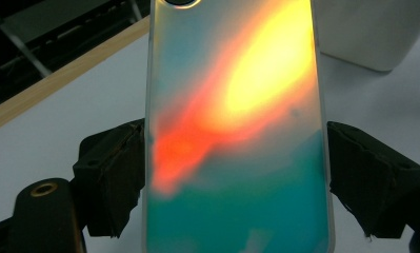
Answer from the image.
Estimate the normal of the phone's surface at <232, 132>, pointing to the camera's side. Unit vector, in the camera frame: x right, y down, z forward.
x=0.03, y=-0.13, z=-0.99
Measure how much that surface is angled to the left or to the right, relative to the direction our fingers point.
3° right.
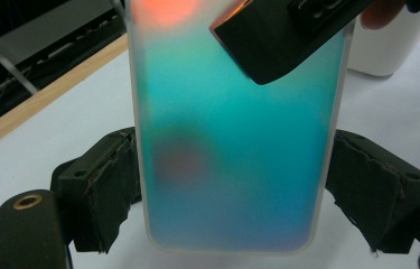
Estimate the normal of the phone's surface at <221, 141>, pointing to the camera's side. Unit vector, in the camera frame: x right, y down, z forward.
x=-0.04, y=0.33, z=-0.94
